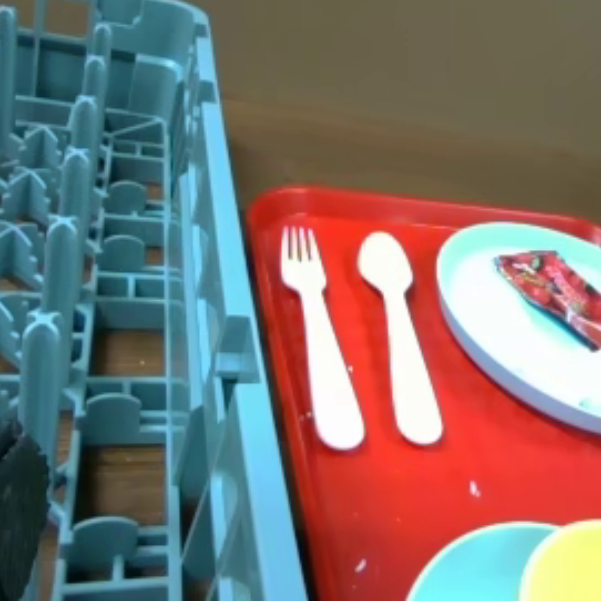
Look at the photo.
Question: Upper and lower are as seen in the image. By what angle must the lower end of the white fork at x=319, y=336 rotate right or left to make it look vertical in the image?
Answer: Turn it left by 13°

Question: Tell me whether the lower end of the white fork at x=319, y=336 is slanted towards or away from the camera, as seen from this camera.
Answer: Towards the camera

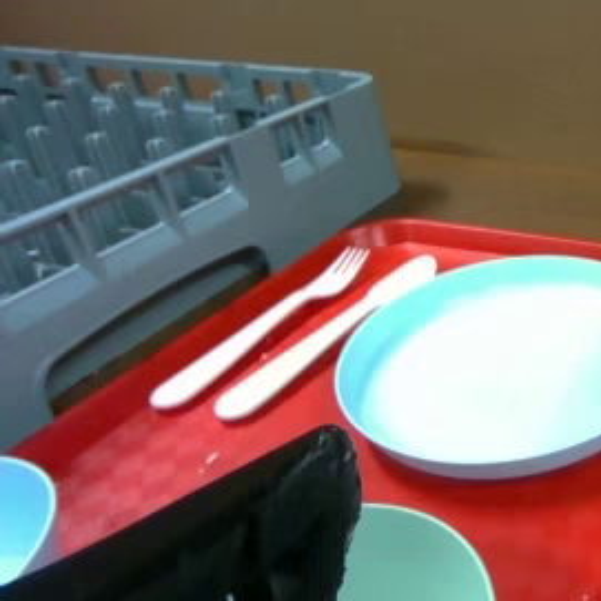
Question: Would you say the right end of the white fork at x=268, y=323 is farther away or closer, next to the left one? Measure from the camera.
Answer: Farther away

